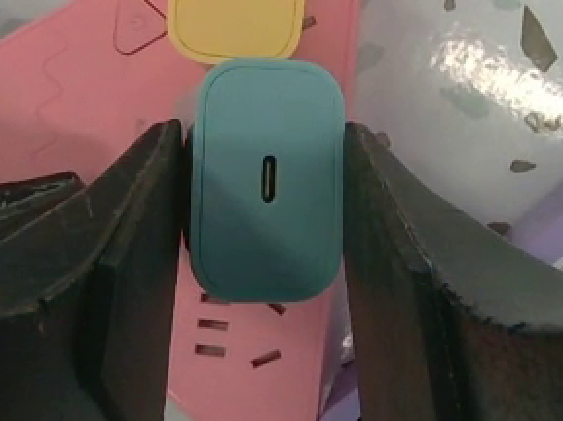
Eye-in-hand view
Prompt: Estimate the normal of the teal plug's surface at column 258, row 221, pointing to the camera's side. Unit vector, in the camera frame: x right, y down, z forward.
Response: x=0.11, y=0.17, z=-0.98

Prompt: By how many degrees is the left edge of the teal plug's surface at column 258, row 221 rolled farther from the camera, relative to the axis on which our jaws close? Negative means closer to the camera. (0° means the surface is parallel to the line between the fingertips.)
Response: -5

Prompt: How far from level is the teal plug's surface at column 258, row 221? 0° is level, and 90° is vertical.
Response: 18°

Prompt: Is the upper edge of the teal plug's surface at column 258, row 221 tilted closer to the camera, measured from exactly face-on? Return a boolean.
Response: true

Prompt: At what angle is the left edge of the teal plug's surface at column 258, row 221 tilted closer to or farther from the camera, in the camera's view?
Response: 5° closer to the camera

